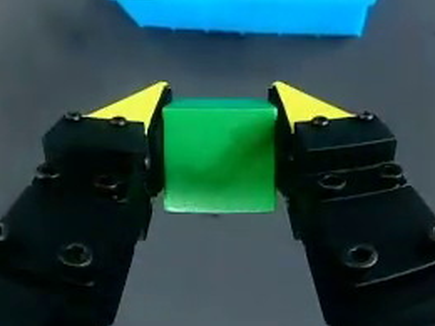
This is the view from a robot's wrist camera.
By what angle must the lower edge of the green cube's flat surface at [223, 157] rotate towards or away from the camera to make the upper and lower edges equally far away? Turn it towards the camera by 12°
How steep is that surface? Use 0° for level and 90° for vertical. 23°
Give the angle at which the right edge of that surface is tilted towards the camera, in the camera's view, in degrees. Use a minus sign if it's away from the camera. -1
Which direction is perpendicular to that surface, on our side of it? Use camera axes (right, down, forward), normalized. (0.00, 0.22, -0.97)
